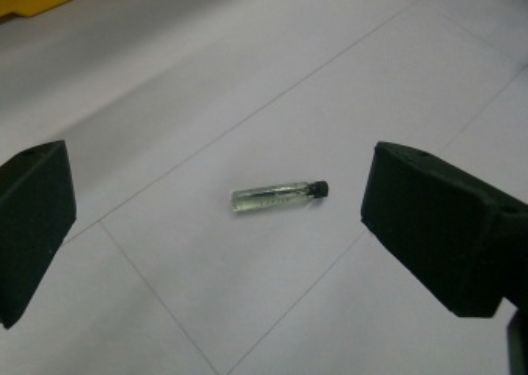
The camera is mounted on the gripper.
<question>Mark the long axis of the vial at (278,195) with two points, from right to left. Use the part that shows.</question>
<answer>(327,188) and (231,202)</answer>
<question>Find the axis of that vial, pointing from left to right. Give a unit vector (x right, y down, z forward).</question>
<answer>x=0.94, y=-0.13, z=0.33</answer>
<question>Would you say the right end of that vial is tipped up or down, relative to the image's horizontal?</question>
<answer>Up.</answer>
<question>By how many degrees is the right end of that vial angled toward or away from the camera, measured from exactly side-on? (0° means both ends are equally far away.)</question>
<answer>21° away from the camera.</answer>
